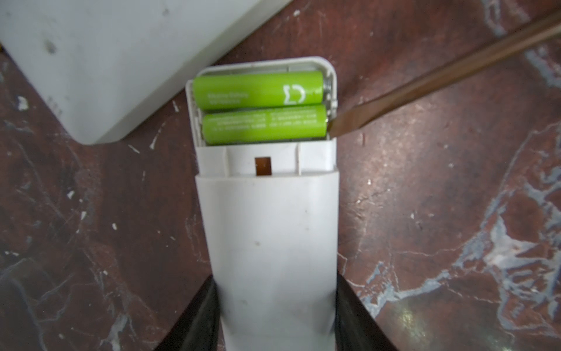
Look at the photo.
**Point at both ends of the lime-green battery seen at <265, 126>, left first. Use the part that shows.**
<202, 131> and <326, 120>

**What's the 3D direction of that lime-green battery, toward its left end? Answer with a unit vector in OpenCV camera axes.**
[-1.00, 0.07, 0.07]

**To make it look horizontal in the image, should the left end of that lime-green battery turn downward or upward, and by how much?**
turn it up by 5°

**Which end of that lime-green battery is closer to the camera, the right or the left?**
right

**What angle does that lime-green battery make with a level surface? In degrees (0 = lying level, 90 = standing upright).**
3°

